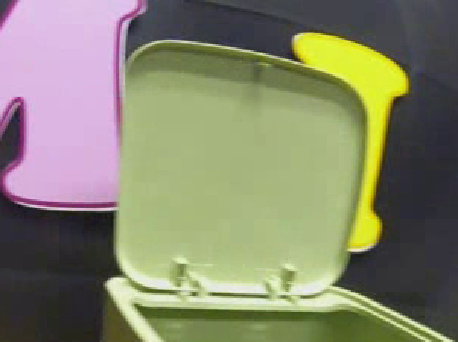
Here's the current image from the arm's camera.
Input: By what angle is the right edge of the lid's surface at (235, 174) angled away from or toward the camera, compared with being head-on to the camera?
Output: Away by 25°
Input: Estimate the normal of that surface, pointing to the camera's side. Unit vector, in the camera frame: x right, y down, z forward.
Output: (0.41, 0.11, -0.91)
